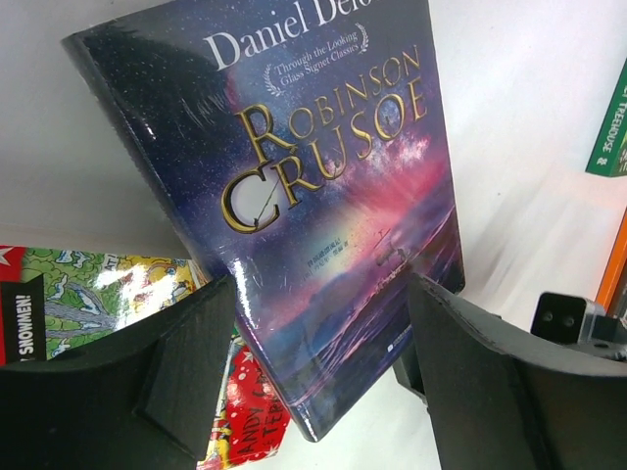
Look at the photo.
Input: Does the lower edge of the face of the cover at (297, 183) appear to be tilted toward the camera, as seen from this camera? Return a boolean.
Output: false
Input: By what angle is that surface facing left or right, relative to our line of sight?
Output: 34° right
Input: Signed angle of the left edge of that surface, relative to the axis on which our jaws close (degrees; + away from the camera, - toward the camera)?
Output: -38
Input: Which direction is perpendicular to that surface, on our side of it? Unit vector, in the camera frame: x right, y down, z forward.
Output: x=0.59, y=0.25, z=-0.77
